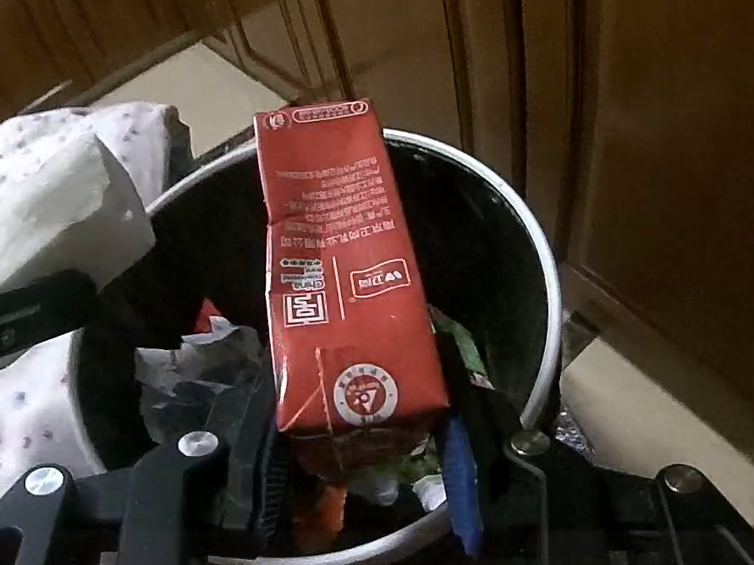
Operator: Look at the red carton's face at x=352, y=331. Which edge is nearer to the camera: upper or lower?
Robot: Lower.
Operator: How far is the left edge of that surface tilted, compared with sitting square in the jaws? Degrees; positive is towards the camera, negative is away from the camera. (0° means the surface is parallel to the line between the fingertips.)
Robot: -6
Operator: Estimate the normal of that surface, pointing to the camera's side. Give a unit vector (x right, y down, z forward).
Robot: [-0.06, -0.58, -0.81]
